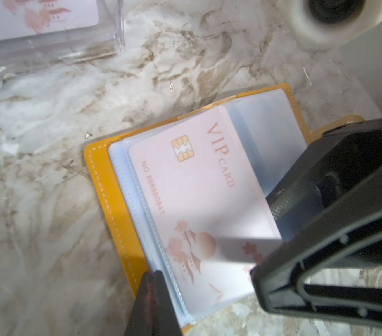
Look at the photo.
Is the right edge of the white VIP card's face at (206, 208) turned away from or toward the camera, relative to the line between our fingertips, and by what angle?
toward by 6°
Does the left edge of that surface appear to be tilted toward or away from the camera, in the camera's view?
toward
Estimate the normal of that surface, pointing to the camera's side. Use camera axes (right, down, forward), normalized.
(0.10, -0.10, -0.99)
